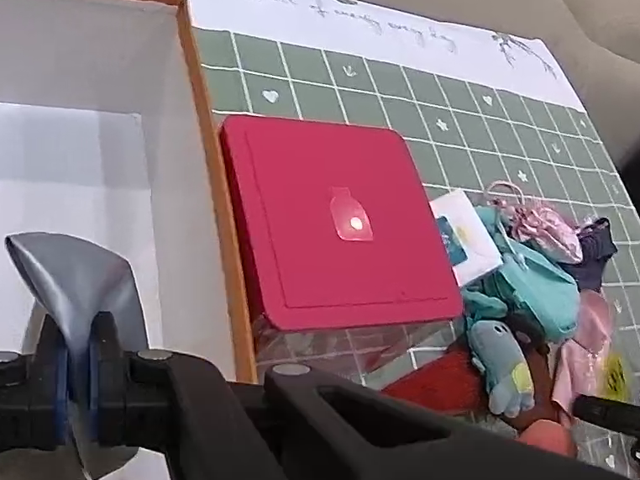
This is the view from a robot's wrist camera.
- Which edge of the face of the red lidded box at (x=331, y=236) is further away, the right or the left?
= the right edge
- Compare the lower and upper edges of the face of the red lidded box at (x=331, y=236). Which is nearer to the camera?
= the lower edge
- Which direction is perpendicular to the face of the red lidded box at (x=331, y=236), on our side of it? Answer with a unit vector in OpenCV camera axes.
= x=0.47, y=-0.48, z=-0.74
